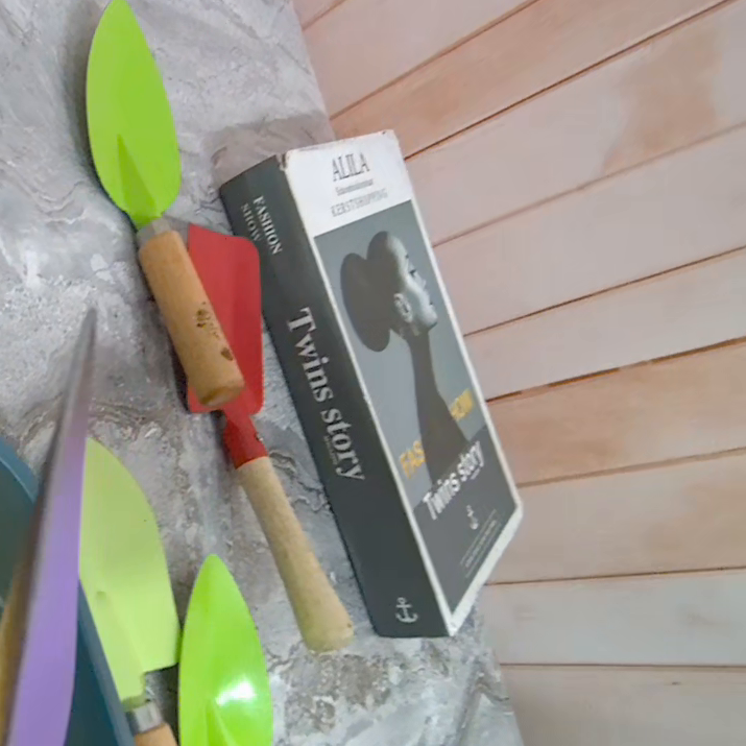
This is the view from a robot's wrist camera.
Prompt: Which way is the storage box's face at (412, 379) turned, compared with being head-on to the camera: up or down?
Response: up

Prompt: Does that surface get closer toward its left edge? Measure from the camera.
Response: yes

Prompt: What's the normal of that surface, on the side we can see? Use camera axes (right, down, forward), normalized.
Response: x=0.89, y=-0.24, z=-0.40

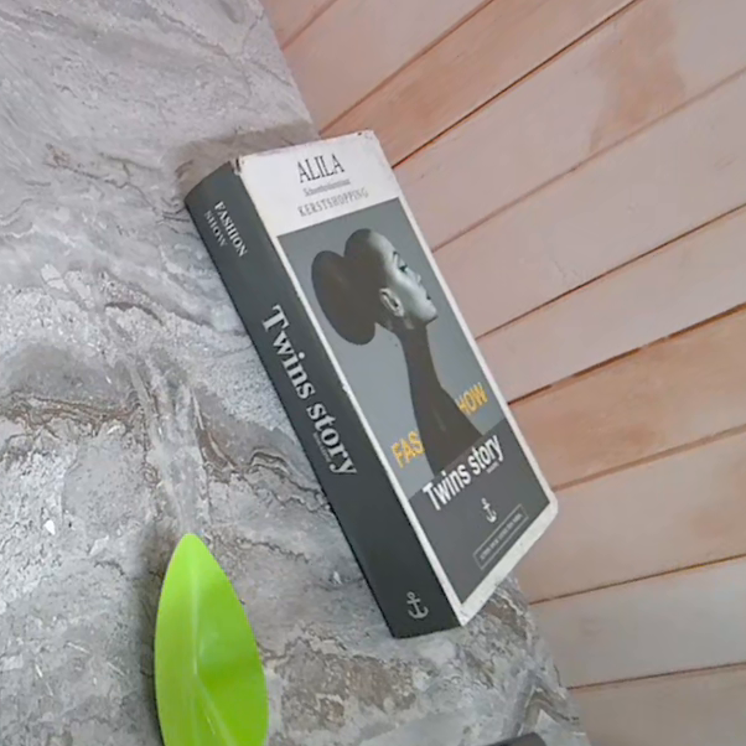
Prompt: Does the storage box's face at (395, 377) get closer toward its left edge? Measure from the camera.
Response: yes

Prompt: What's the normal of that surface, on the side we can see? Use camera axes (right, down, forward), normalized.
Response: x=0.80, y=-0.37, z=-0.48

